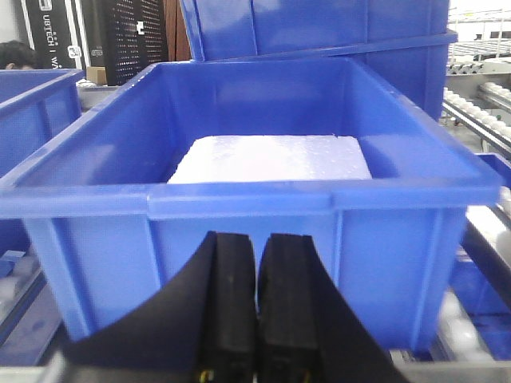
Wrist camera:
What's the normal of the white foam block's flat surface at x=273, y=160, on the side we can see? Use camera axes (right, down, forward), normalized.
x=-0.04, y=-0.89, z=-0.46
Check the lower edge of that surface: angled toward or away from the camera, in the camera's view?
Toward.
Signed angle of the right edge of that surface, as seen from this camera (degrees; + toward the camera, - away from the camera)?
4
